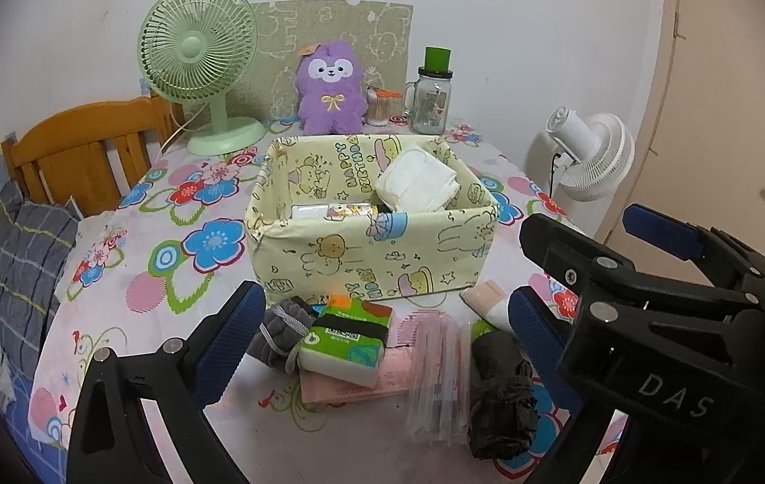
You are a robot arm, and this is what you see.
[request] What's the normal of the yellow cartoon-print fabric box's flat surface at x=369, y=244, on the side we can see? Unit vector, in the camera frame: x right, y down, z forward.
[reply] x=0.20, y=0.69, z=-0.70
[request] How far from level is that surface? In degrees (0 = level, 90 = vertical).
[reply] 88 degrees.
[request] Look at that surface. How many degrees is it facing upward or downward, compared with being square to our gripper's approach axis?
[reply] Down by 21 degrees.
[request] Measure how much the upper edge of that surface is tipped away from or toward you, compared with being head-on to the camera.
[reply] Toward by 45 degrees.
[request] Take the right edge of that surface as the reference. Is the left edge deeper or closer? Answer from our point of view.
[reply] Closer.
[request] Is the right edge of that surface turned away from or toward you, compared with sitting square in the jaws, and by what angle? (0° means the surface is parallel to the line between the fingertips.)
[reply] Away by 12 degrees.
